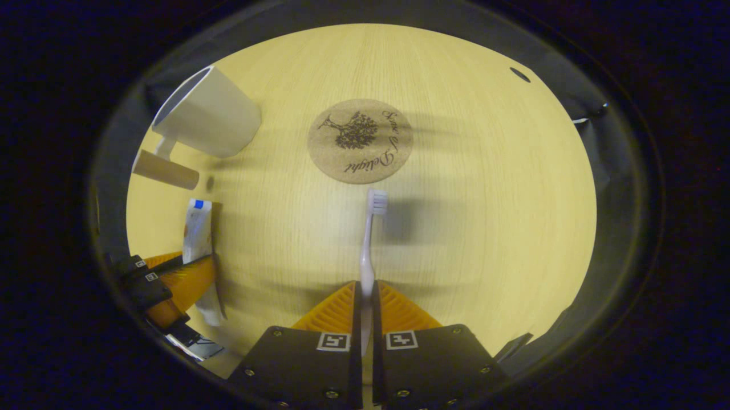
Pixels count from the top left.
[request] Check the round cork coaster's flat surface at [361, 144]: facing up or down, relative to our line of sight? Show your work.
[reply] Normal (right, down, forward): x=-0.03, y=-0.09, z=-1.00
Result: Up
